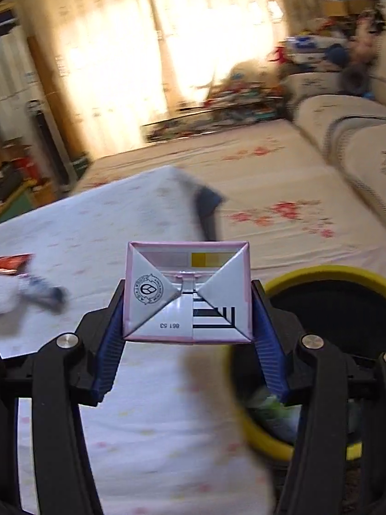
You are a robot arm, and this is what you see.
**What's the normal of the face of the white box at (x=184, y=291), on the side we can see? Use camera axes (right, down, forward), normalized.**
[-0.03, -0.51, -0.86]

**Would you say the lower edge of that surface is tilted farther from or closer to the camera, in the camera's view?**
Closer.

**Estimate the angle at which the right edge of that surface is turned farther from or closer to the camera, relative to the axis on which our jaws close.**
3° closer.

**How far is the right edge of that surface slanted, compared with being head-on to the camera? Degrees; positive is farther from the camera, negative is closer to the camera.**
-3

